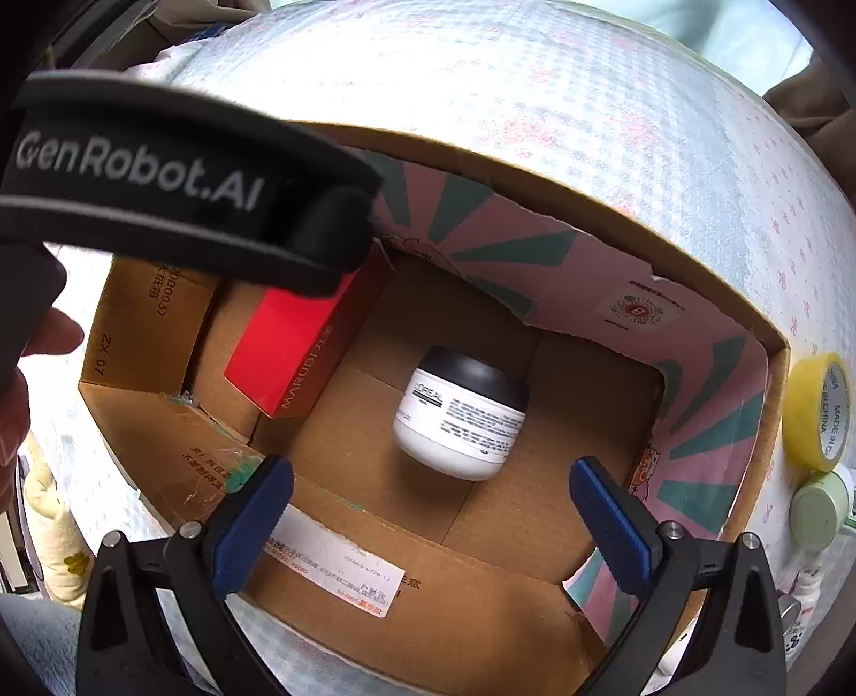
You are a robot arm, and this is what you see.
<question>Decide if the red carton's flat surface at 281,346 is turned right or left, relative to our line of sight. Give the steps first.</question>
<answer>Normal (right, down, forward): (-0.08, -0.14, -0.99)
Result: left</answer>
